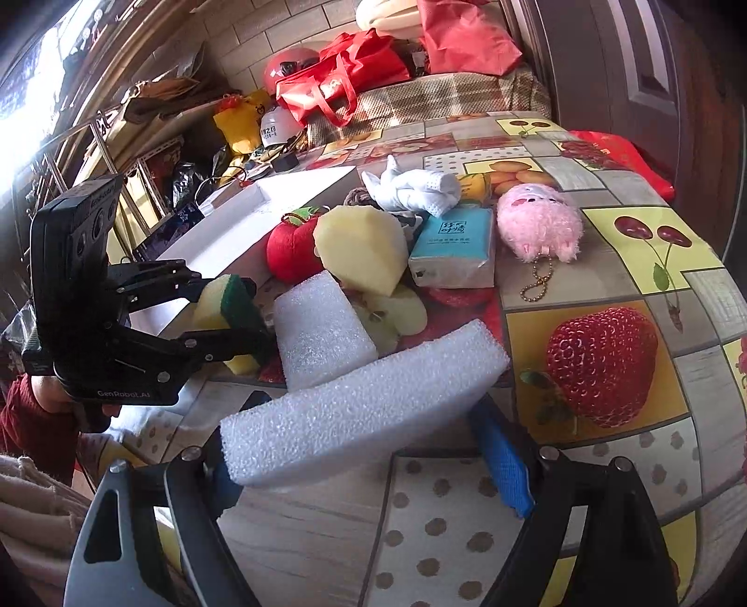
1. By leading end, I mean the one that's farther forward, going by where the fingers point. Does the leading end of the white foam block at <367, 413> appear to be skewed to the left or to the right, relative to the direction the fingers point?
right
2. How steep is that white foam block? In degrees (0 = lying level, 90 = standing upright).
9°
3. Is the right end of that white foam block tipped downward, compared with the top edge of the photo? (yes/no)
no
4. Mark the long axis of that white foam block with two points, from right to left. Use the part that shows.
<503, 346> and <225, 465>
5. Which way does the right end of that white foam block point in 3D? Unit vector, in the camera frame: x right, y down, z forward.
(0.91, -0.35, 0.22)
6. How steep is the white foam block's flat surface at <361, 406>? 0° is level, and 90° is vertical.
18°
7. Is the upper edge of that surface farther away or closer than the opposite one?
farther away
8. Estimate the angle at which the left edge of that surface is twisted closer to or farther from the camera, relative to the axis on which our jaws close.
2° farther
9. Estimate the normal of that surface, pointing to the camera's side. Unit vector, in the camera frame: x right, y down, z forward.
(-0.02, -0.58, -0.81)
